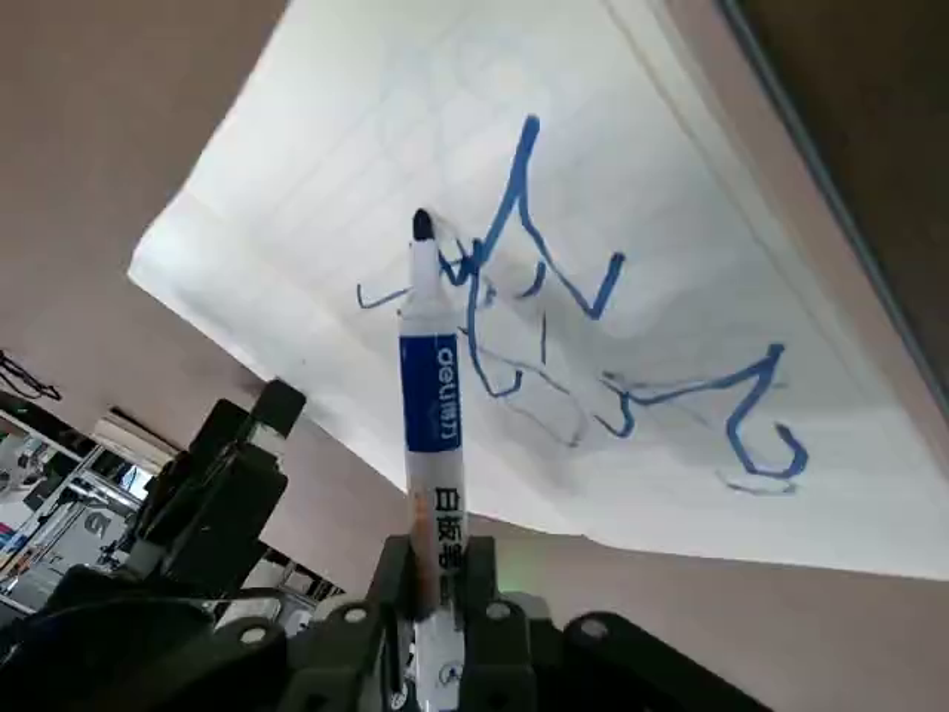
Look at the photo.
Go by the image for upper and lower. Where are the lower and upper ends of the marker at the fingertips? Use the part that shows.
(445, 710) and (422, 209)
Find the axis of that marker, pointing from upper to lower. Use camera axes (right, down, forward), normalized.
x=0.04, y=1.00, z=0.07
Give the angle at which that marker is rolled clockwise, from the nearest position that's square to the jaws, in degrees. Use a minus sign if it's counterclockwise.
-2
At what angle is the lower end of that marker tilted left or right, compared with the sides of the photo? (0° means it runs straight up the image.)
Right by 3°
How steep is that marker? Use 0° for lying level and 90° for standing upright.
44°
